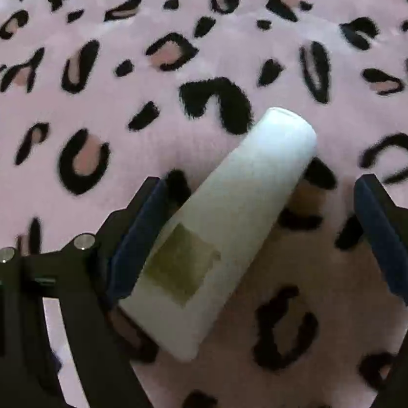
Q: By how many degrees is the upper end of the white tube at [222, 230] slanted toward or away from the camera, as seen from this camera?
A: away by 1°
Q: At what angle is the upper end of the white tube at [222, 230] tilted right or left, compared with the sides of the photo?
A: right by 32°
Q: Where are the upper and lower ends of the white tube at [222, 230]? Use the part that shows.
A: [293, 112] and [149, 343]
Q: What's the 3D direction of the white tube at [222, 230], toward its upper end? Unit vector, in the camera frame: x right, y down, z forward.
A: x=0.54, y=-0.84, z=0.06
